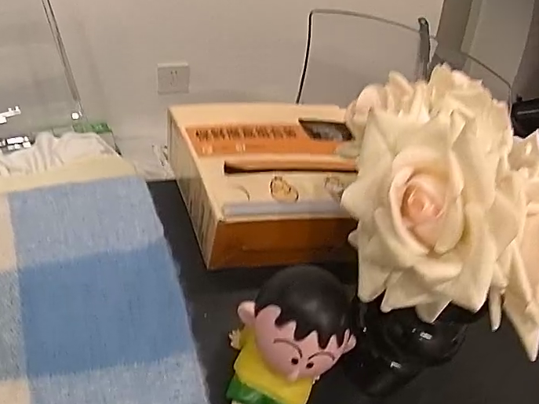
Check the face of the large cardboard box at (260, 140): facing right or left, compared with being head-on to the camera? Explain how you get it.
Normal (right, down, forward): (0.24, -0.66, -0.71)
Result: Right

